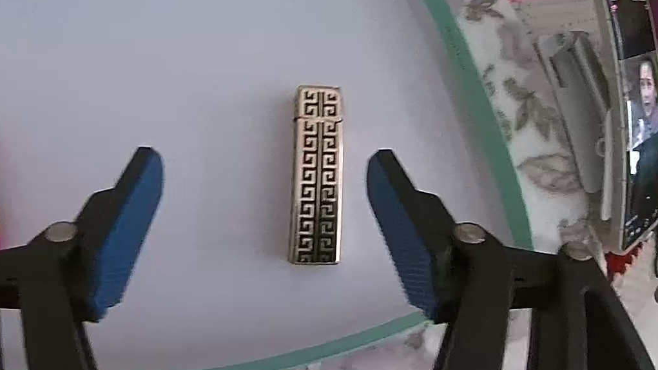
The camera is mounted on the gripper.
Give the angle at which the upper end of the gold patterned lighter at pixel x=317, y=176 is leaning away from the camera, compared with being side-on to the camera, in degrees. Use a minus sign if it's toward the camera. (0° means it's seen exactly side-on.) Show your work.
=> Ends: upper x=319, y=85; lower x=313, y=265
Axis, lower to upper (right, down, forward): (0.02, -1.00, 0.09)
Result: 7
